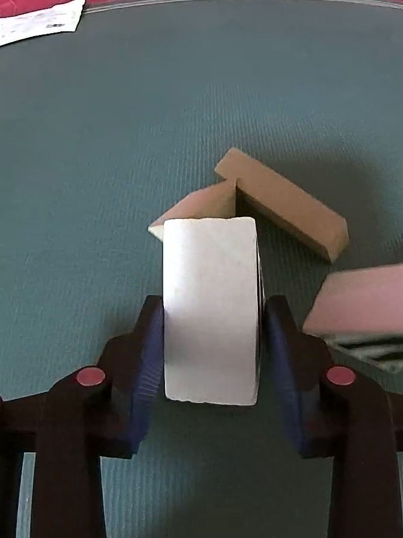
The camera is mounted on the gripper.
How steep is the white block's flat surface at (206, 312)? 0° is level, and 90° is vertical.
33°
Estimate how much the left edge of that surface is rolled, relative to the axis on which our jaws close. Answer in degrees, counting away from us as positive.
11
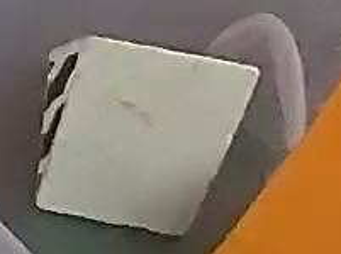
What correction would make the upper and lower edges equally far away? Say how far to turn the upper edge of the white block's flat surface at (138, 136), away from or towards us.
Turn it away from us by 43°
